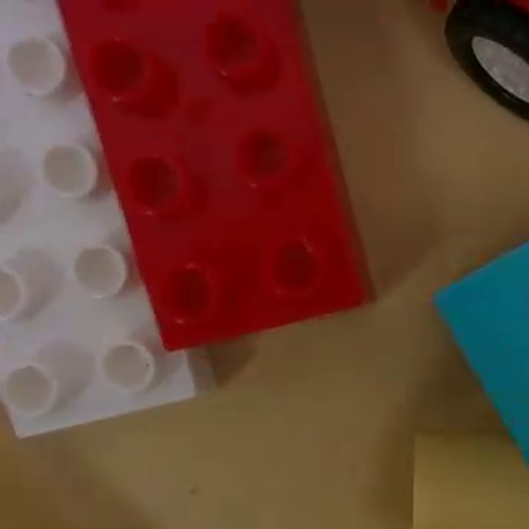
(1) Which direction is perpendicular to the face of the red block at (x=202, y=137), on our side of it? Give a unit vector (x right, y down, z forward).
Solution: (-0.26, -0.01, -0.96)
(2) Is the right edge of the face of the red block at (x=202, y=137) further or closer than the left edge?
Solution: Closer
